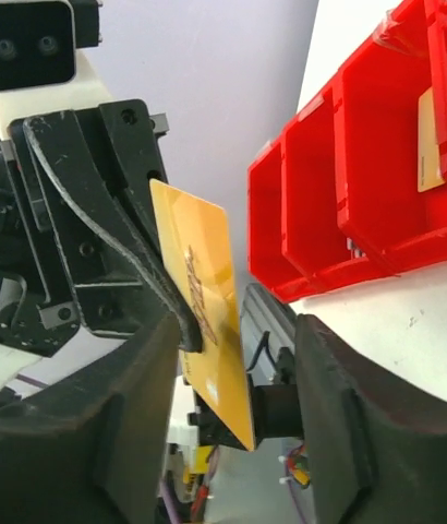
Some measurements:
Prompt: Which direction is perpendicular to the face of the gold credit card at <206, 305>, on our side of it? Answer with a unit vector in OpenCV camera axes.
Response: x=-0.87, y=0.28, z=-0.41

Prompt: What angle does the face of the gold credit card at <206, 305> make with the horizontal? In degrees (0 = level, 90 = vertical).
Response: 23 degrees

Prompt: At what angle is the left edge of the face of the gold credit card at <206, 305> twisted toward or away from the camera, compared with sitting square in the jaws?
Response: 58 degrees away from the camera

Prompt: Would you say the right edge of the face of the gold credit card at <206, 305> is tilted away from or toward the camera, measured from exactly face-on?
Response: toward the camera

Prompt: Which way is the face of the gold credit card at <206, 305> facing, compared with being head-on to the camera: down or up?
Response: down

